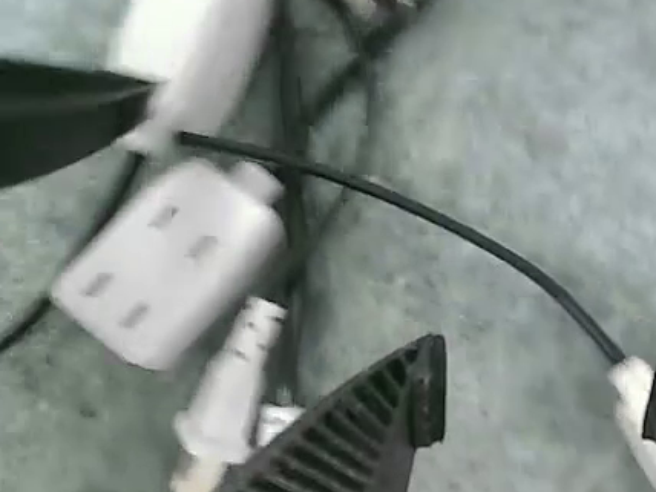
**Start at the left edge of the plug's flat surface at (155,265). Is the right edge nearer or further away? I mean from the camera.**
Nearer

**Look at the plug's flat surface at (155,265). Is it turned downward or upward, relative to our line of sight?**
Upward

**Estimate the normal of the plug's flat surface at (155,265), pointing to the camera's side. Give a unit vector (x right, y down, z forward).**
[-0.19, -0.22, -0.96]

